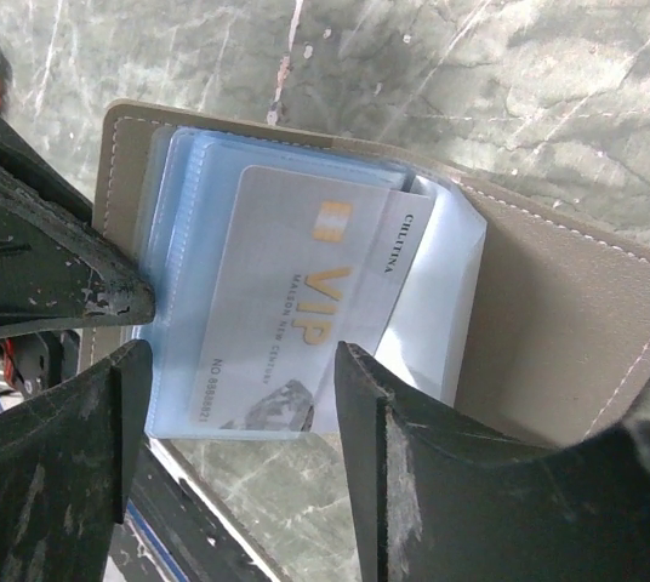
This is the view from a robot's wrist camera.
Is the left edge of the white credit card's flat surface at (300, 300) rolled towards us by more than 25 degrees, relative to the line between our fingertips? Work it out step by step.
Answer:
Normal (right, down, forward): x=0.32, y=0.46, z=-0.83
Line between the fingertips: x=0.99, y=0.00, z=0.11
Result: No
